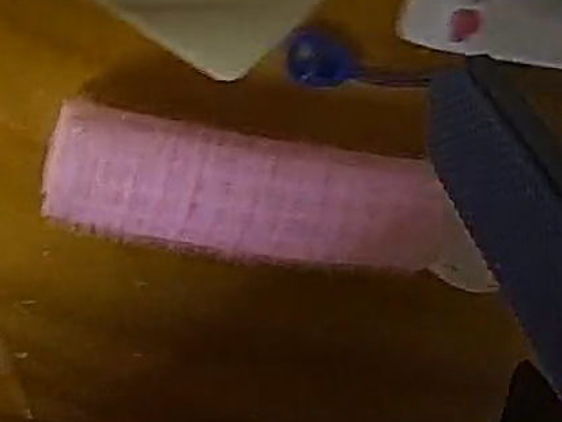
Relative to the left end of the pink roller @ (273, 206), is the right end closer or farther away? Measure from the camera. farther away
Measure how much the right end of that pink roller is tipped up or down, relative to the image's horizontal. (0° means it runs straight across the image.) 9° down
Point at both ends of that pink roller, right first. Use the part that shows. (502, 232) and (45, 161)
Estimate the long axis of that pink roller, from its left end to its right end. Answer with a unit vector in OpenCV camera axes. (0.91, 0.16, 0.39)
